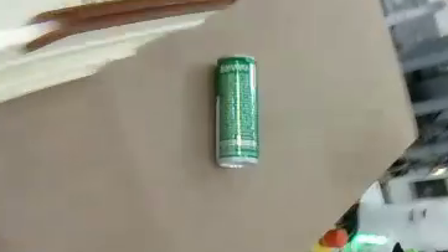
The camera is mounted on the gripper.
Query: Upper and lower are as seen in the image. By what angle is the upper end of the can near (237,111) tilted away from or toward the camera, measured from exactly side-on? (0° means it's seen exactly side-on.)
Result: away by 14°
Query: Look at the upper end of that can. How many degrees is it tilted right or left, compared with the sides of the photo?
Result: left by 1°
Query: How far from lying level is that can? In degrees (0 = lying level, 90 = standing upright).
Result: 0°
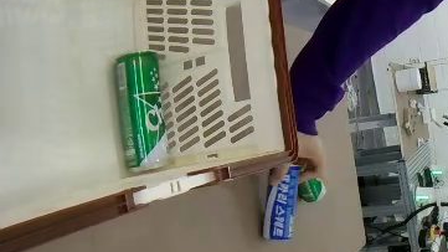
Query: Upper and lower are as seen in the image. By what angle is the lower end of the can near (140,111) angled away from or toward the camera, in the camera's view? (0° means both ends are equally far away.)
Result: toward by 5°
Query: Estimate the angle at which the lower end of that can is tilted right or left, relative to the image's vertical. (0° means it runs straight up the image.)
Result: right by 7°
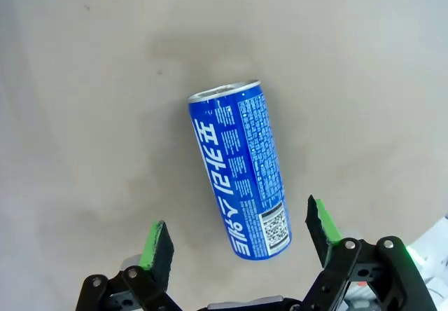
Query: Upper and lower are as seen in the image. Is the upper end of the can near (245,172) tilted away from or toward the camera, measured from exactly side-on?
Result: toward
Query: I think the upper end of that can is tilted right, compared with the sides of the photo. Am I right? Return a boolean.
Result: false
